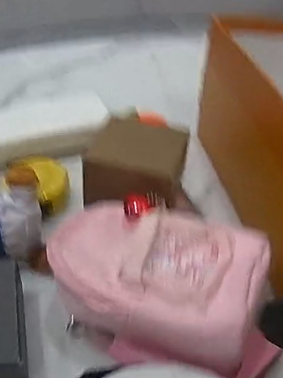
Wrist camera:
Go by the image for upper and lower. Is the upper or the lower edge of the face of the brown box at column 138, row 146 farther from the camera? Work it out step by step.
Normal (right, down, forward): (0.06, -0.76, -0.65)
Result: Upper.

